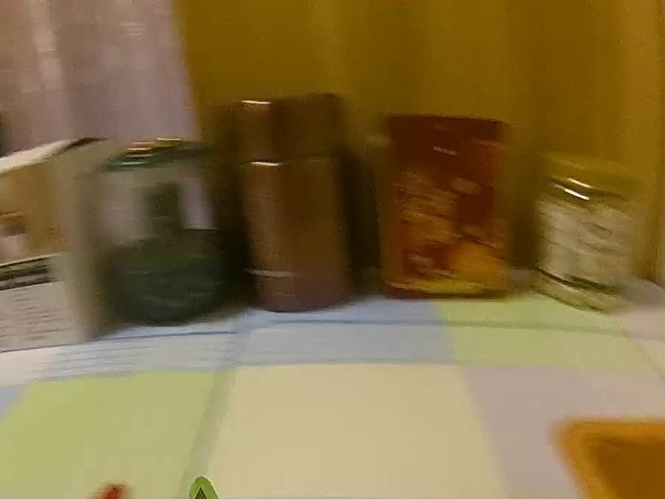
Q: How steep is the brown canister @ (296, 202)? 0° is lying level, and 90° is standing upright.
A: 85 deg
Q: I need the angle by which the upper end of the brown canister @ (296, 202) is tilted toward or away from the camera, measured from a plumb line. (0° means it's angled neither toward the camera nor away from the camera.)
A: away from the camera by 5 deg
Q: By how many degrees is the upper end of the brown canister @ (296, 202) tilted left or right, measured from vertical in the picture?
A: left by 6 deg
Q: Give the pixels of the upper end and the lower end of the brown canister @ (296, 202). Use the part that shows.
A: (283, 96) and (306, 309)
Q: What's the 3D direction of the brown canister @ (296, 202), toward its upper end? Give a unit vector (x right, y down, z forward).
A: (-0.06, -0.98, -0.20)
